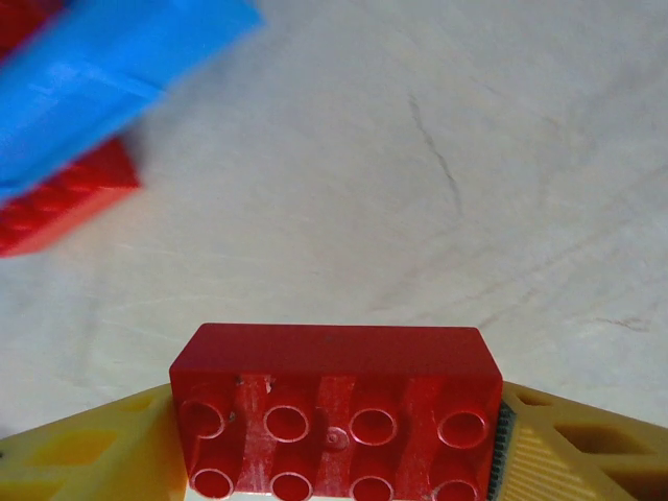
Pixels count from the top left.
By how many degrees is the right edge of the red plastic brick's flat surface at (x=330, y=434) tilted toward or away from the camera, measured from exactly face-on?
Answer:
5 degrees toward.
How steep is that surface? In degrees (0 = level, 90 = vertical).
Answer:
6 degrees.
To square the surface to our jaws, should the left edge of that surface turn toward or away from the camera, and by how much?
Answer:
Turn it 4 degrees toward the camera.
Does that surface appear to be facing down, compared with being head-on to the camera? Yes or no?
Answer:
Yes.
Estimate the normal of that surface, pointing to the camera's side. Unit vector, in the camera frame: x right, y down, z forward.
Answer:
x=-0.06, y=0.20, z=-0.98
